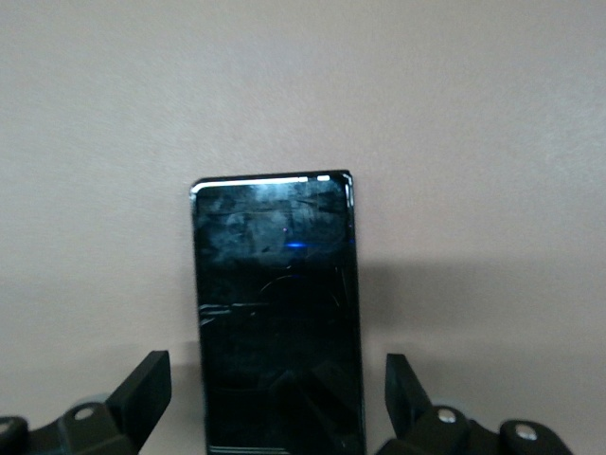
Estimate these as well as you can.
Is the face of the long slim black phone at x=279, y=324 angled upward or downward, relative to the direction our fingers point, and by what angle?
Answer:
6 degrees up
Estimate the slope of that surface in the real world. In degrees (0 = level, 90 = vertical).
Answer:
2 degrees
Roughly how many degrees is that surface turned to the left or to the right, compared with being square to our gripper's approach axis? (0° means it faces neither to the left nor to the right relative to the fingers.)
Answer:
2 degrees left
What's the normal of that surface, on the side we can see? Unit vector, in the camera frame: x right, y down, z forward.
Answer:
x=-0.03, y=0.01, z=-1.00
